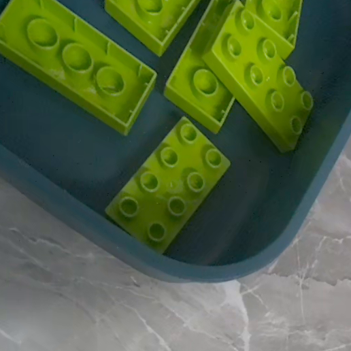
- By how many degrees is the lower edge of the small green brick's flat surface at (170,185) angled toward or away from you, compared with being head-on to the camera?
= 20° toward me
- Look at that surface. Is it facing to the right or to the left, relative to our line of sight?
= to the right
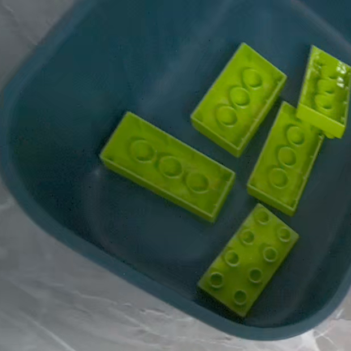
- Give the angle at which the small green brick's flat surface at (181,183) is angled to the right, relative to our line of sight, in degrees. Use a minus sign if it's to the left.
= -8
